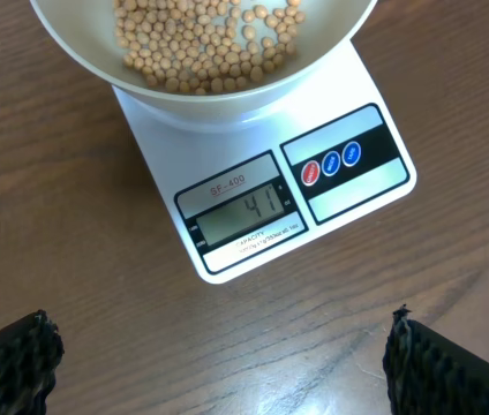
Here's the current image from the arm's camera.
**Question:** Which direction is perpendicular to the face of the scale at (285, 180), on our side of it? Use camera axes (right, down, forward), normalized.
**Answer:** (0.08, -0.05, -1.00)

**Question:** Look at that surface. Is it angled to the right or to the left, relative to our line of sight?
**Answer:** To the right.

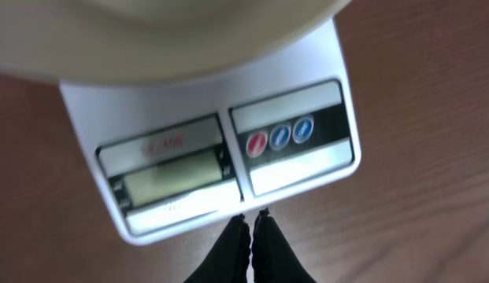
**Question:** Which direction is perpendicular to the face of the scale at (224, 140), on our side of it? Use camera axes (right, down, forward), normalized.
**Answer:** (0.13, 0.15, -0.98)

